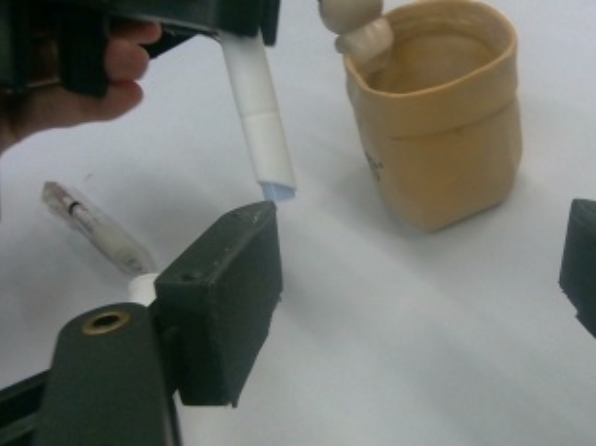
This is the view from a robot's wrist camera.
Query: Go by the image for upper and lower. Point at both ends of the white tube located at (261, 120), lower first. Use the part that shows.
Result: (280, 199) and (239, 31)
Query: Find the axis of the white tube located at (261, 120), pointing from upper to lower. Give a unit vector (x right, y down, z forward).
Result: (0.23, 0.97, 0.12)
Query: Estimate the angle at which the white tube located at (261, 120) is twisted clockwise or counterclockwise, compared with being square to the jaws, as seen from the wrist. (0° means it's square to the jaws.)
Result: counterclockwise by 12 degrees
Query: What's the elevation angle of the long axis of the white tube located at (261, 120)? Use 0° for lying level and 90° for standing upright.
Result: 52 degrees
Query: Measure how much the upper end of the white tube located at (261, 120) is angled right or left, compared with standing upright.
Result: right by 17 degrees
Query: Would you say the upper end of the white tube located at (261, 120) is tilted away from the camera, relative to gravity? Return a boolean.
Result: true
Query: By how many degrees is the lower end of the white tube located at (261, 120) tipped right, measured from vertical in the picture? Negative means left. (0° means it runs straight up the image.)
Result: 14
